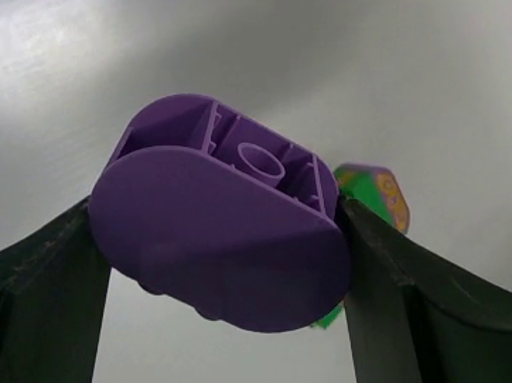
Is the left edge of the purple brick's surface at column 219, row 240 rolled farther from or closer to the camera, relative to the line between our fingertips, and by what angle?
1° farther
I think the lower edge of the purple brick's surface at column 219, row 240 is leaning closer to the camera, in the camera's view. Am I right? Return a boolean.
false
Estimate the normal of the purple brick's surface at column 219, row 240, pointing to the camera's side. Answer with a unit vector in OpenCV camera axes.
[-0.01, 0.51, -0.86]
